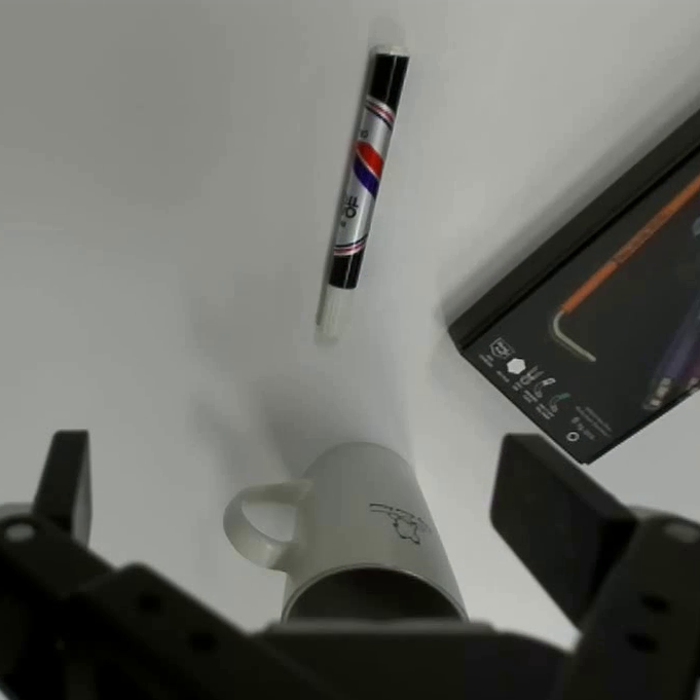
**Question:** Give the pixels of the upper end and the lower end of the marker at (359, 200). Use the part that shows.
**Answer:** (392, 46) and (329, 339)

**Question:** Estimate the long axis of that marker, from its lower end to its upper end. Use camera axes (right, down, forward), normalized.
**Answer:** x=0.20, y=-0.91, z=-0.36

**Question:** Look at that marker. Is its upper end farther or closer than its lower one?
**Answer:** closer

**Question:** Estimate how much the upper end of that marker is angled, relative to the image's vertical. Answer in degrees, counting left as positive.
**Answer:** -12

